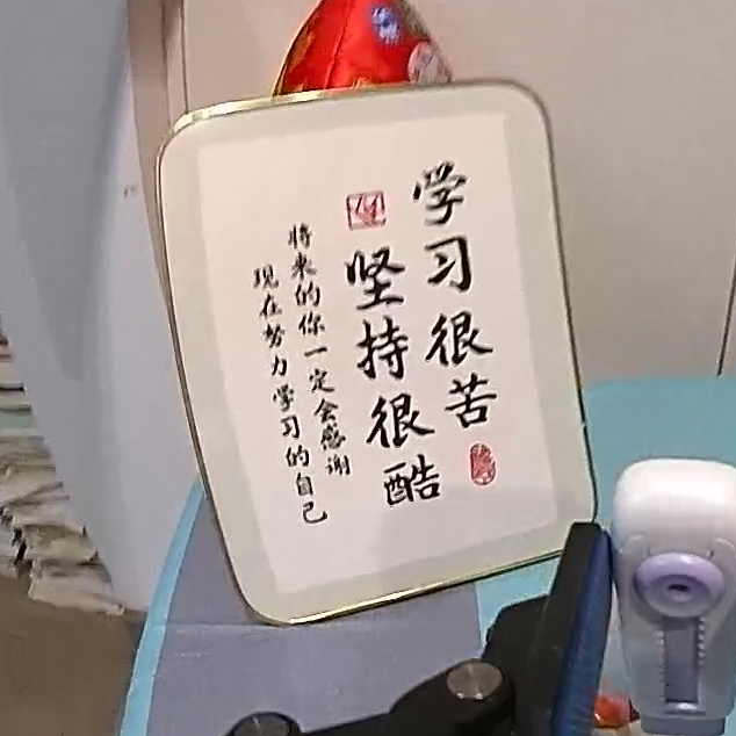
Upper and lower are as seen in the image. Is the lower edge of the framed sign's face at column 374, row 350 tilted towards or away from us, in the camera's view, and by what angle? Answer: away from us by 4 degrees
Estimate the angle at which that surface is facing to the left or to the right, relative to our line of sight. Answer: to the right by 6 degrees
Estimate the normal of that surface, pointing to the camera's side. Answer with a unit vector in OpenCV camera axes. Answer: (0.09, 0.10, -0.99)
